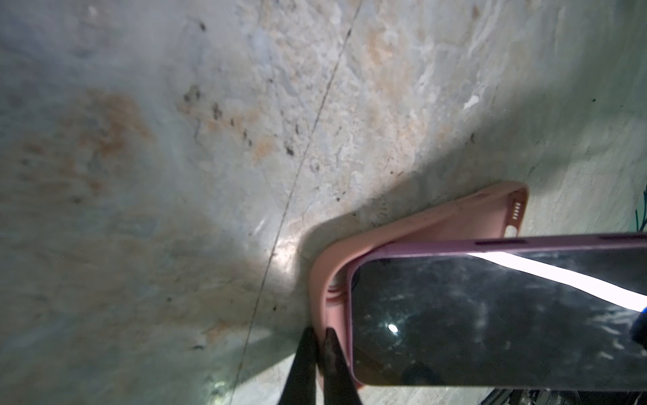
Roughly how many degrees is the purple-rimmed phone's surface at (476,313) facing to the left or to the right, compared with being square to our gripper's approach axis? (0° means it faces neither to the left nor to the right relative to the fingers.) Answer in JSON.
{"direction": "none", "degrees": 0}
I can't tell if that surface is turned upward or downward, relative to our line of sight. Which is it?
down
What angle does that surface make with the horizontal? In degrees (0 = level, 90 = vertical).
28°
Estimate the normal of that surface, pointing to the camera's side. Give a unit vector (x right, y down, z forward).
[0.02, 0.27, -0.96]
